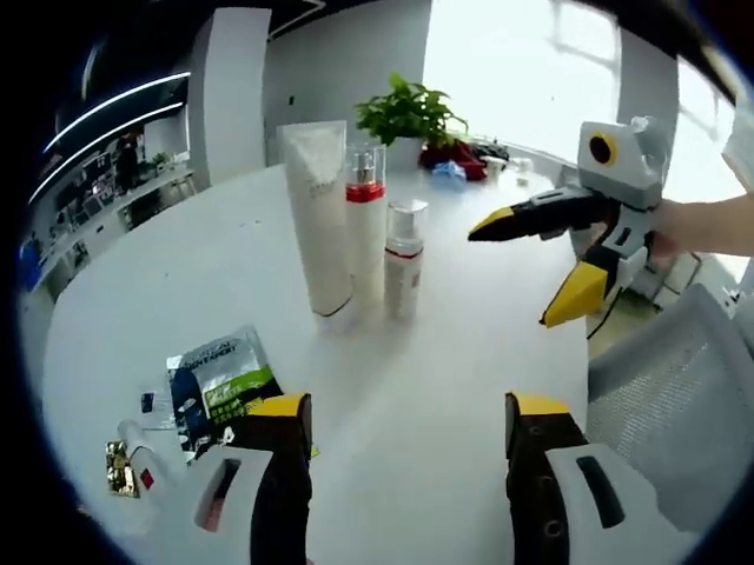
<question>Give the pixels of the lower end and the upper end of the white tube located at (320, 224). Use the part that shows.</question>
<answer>(335, 328) and (315, 121)</answer>
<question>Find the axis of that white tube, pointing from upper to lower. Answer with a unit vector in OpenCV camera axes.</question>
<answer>x=0.01, y=0.81, z=0.58</answer>
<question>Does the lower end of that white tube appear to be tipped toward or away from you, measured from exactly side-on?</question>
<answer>Away.</answer>
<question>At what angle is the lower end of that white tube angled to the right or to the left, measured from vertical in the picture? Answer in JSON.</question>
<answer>{"direction": "right", "degrees": 6}</answer>
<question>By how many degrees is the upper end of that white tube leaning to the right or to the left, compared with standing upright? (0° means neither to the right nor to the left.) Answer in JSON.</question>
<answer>{"direction": "left", "degrees": 1}</answer>
